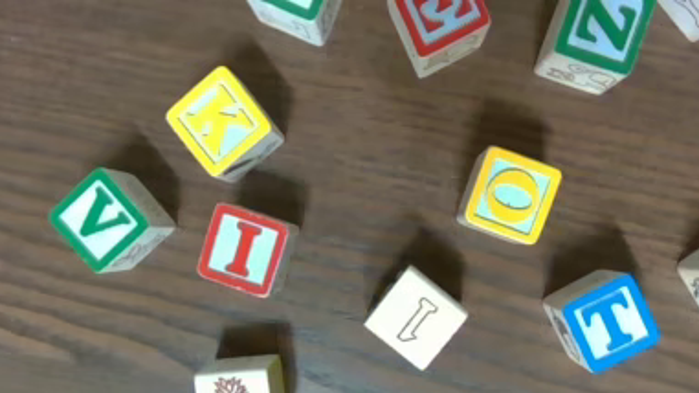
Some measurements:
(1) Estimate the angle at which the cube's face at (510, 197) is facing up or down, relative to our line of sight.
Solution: up by 3°
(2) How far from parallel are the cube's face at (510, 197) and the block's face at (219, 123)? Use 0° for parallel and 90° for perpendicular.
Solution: 2°
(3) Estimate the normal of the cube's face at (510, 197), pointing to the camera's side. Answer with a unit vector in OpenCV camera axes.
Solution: [-0.09, -0.06, -0.99]
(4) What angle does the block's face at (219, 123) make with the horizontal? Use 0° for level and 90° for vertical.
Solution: 1°
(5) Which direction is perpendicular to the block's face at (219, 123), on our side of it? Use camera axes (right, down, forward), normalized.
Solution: [-0.06, -0.04, -1.00]
